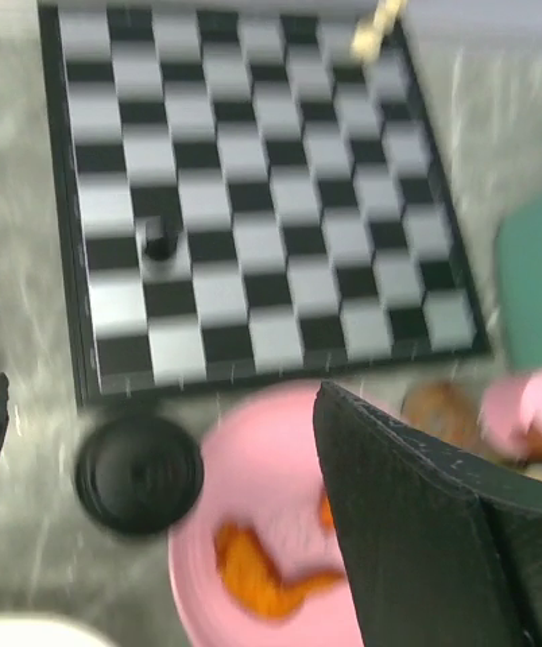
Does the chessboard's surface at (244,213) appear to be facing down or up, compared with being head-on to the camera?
Up.
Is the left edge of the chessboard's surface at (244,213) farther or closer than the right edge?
Closer.
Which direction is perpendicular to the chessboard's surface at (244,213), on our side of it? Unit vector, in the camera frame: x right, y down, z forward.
x=0.35, y=-0.23, z=-0.91
